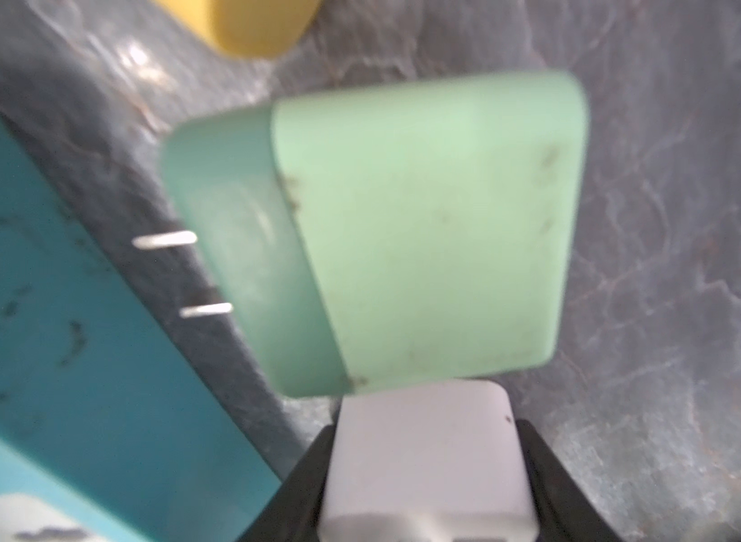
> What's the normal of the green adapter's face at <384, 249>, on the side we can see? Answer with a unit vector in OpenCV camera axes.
x=-0.07, y=0.51, z=-0.86
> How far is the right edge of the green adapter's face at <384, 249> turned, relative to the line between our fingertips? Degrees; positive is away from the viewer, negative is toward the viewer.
4
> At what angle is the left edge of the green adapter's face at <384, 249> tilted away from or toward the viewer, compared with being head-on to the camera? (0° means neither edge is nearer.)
2 deg away from the viewer
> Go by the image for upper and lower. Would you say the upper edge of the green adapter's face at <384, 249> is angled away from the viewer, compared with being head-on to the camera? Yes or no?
No
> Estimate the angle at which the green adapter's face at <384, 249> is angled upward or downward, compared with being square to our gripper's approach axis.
3 deg downward
